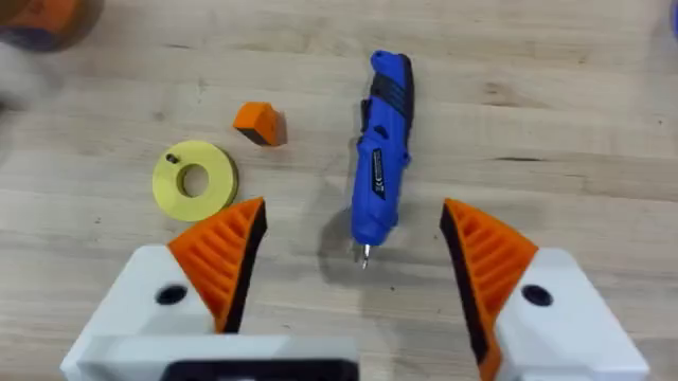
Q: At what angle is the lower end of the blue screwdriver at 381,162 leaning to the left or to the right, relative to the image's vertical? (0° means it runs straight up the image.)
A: 9 degrees to the left
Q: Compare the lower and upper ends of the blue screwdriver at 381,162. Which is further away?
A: The upper end
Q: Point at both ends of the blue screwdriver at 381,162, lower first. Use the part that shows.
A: 364,268 and 398,52
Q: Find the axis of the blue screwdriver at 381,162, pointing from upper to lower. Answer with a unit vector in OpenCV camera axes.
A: x=-0.16, y=0.98, z=-0.10
